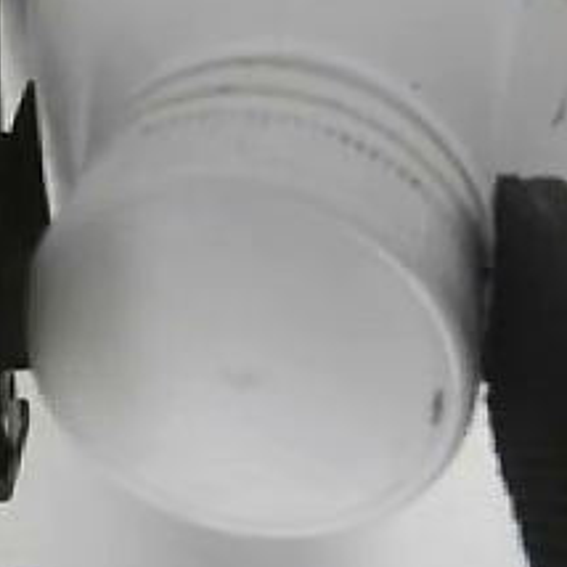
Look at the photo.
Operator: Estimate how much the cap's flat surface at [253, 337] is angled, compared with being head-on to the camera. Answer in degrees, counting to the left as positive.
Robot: 11
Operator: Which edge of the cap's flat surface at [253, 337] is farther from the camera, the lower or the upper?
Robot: Lower
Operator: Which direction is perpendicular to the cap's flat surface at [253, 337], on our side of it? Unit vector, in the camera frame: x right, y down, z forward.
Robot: [-0.15, 0.48, -0.87]
